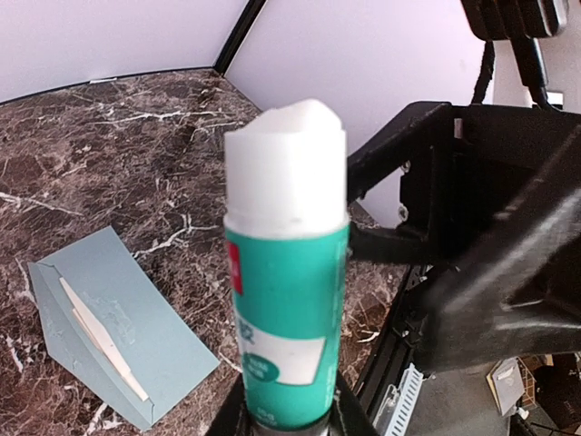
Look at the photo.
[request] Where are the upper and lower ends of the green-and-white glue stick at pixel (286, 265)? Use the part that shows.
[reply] (284, 99) and (288, 431)
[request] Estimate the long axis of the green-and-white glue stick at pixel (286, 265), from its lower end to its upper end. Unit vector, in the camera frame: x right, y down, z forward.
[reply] x=-0.01, y=-0.96, z=-0.28
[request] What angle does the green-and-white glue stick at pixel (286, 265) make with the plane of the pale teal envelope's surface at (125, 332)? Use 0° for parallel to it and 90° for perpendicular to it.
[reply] 47°
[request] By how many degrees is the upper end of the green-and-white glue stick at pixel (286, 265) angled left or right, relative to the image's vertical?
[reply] left by 1°
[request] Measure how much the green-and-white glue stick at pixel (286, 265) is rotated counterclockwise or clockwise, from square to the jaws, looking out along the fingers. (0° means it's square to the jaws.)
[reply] 0°
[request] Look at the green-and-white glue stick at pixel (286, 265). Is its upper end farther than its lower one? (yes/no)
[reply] no
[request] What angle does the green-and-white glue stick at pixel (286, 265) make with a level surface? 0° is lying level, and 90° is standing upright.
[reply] 47°
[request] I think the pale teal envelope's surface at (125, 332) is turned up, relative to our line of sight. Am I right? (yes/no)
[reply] yes
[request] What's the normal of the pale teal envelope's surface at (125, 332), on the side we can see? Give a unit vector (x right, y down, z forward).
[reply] x=0.51, y=-0.59, z=-0.63
